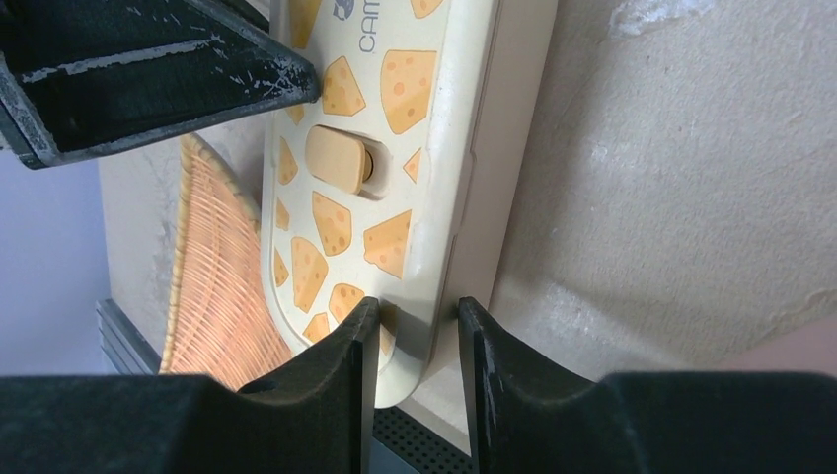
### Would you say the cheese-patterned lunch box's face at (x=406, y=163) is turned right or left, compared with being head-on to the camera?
left

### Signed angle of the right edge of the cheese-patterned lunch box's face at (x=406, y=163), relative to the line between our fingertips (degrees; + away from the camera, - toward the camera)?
-39

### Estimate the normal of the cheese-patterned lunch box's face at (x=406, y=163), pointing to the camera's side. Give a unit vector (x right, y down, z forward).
[-0.64, 0.16, -0.75]

